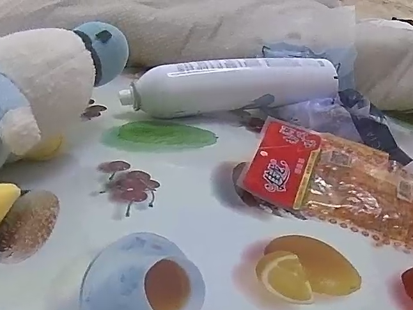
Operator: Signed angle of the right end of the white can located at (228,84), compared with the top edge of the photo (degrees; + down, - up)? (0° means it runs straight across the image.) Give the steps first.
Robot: Ends: right (337,80); left (119,100)
Result: -5
